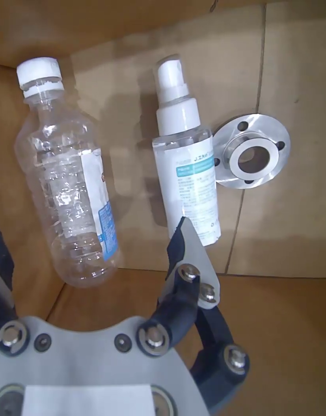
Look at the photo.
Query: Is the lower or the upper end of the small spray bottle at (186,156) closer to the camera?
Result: upper
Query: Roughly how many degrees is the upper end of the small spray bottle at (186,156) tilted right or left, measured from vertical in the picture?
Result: 14° left
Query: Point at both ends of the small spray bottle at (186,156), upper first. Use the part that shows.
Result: (160,60) and (206,245)
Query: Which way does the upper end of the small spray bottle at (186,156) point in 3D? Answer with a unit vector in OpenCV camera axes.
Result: (-0.24, -0.91, -0.35)
